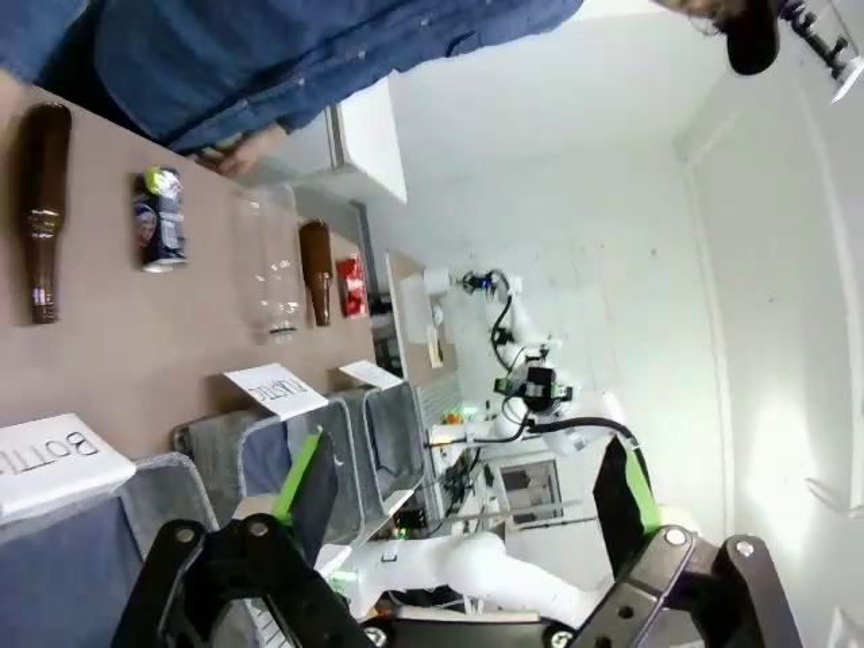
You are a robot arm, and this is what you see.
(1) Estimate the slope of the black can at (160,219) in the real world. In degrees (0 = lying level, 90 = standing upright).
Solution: 1 degree
